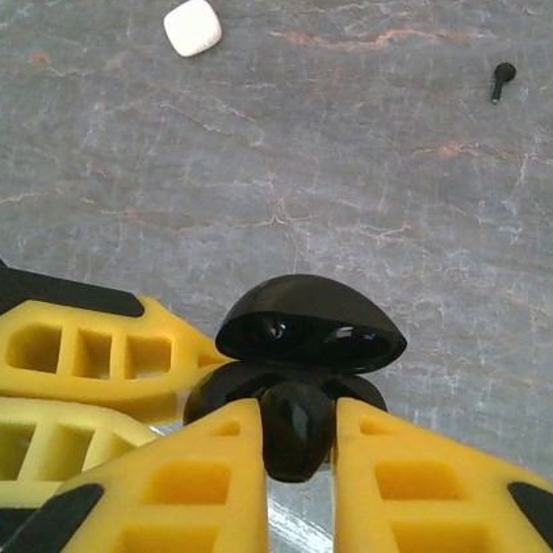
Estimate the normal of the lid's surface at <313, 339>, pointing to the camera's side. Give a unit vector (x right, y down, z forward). (0.10, 0.61, -0.78)
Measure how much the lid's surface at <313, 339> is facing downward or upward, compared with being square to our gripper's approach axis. 7° down
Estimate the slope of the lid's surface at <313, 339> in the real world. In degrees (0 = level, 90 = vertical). 45°
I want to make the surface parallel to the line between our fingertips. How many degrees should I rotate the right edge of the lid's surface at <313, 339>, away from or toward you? turn it 8° toward me
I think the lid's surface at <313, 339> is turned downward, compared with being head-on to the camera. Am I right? yep
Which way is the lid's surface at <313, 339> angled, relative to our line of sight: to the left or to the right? right
